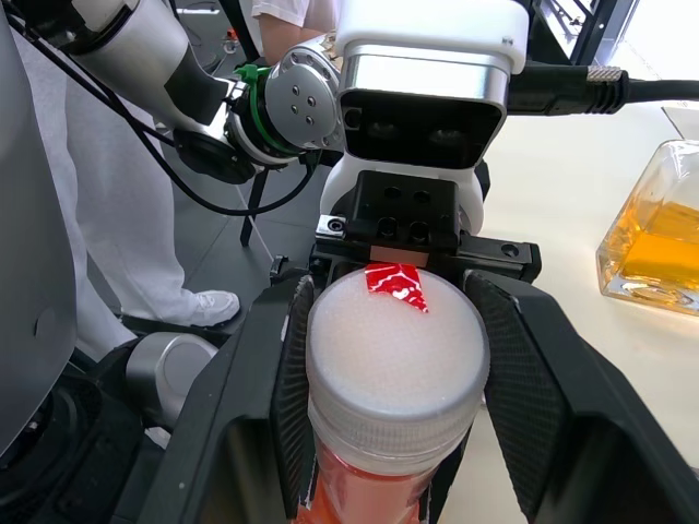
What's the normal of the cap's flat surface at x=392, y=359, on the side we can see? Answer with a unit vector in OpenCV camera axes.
x=0.01, y=-0.69, z=-0.73
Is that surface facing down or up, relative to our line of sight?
Up.
